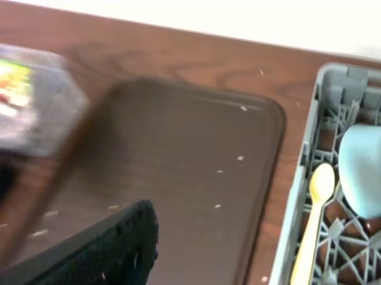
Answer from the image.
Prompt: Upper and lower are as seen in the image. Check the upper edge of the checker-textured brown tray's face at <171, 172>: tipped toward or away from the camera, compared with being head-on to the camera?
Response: Away from the camera

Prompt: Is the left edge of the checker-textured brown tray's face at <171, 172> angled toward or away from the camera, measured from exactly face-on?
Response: Away from the camera

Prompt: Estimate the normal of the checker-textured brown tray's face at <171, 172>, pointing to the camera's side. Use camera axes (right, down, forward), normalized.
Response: (-0.26, -0.46, -0.85)

